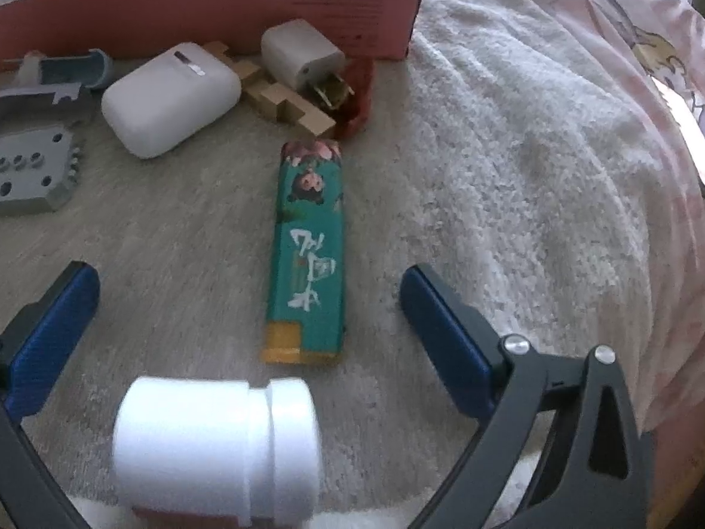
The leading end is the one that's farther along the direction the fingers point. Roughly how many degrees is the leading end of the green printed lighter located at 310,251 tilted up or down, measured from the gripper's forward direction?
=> 40° up.
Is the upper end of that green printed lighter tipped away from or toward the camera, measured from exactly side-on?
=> Away from the camera.
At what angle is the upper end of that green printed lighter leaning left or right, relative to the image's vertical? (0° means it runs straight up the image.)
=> 1° right.
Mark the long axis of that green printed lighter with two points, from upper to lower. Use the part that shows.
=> 310,139 and 305,364
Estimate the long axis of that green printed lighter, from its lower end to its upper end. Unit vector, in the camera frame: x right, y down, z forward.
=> x=-0.04, y=-0.94, z=0.33
